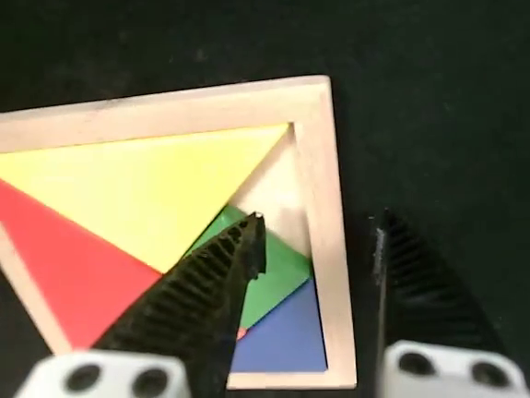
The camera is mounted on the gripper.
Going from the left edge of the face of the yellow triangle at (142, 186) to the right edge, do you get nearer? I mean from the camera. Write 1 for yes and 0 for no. 1
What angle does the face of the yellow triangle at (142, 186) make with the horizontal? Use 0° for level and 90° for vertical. 1°.
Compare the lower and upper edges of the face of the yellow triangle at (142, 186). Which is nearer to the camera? Upper.
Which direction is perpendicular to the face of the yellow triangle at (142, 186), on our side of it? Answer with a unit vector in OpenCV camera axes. (-0.10, 0.53, -0.84)
